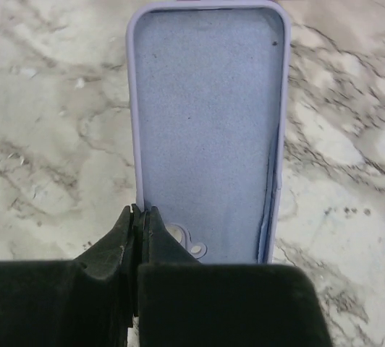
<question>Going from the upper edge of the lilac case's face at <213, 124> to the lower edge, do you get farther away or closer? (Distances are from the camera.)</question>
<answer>farther away</answer>
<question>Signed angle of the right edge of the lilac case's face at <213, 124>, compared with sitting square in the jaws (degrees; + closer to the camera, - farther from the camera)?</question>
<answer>-2</answer>
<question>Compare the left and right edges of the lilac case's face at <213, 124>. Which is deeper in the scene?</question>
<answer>right</answer>
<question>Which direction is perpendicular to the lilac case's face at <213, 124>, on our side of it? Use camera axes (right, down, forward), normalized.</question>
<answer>(0.15, 0.33, -0.93)</answer>
